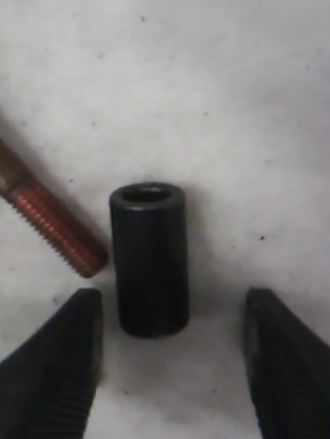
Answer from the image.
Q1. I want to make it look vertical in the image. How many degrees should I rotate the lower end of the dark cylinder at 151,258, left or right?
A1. turn it 3° left

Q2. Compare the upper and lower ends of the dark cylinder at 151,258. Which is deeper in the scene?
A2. lower

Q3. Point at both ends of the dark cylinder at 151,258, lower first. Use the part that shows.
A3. 155,337 and 147,183

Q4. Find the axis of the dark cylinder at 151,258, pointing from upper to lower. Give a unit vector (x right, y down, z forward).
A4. x=0.04, y=0.95, z=0.30

